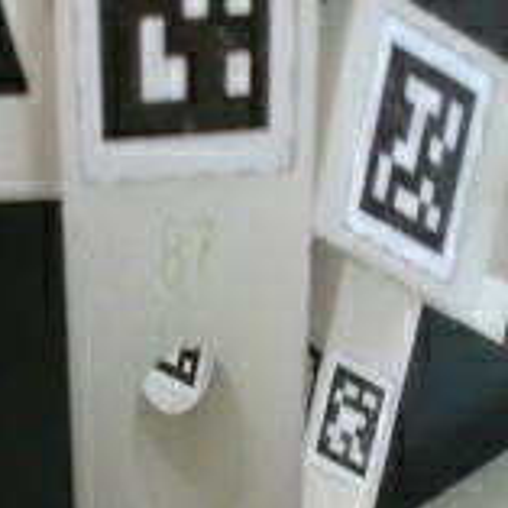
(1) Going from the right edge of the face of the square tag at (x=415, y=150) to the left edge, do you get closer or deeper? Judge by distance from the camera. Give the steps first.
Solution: Normal (right, down, forward): (0.22, 0.08, -0.97)
Result: closer
